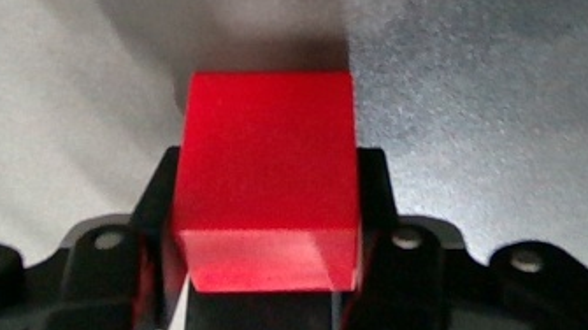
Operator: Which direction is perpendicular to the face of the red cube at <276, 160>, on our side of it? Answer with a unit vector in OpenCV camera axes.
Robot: [-0.01, -0.38, -0.93]
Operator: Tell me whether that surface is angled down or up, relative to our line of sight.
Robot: Up.
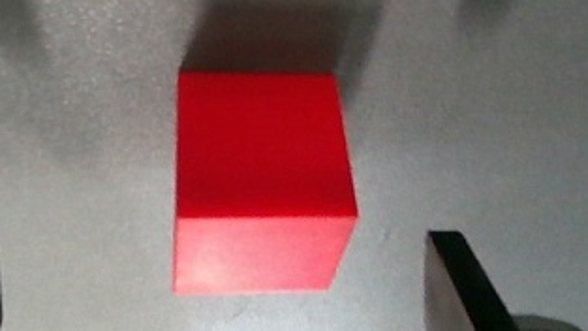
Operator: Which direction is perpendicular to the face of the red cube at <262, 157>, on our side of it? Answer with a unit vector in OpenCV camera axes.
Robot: [0.16, -0.48, -0.86]
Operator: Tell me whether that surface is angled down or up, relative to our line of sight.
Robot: Up.
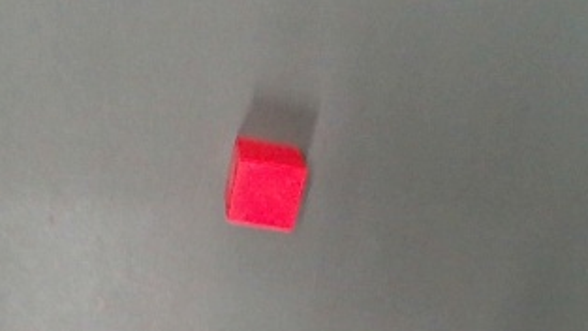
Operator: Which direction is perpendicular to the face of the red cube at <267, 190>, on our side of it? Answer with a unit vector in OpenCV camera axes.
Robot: [0.13, 0.36, -0.92]
